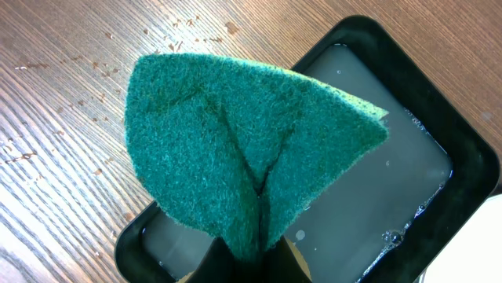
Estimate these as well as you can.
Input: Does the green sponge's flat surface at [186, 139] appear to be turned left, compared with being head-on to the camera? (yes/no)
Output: yes
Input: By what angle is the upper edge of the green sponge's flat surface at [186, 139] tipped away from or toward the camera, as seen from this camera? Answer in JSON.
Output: {"direction": "toward", "degrees": 8}
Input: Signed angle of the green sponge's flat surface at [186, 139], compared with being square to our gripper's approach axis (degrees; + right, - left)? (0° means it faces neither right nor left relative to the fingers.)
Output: -9
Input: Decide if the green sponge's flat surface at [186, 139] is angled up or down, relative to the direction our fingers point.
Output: up
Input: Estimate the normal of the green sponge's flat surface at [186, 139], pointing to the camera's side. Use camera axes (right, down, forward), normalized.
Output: (-0.15, 0.13, -0.98)
